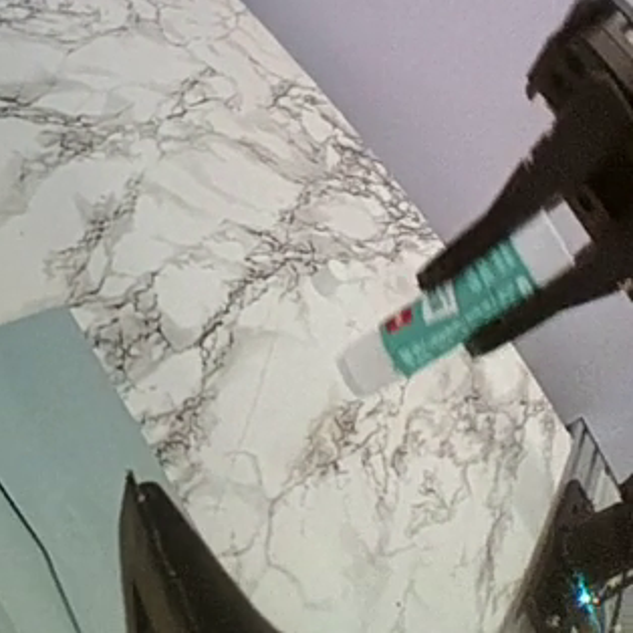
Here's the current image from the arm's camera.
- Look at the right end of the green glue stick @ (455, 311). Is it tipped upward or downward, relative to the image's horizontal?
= Up
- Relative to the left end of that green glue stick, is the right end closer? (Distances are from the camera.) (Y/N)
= Y
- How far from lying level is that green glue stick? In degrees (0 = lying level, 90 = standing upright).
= 74°
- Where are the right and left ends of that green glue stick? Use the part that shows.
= (559, 233) and (347, 381)
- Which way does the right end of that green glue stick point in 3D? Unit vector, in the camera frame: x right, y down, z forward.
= x=0.80, y=-0.51, z=-0.30
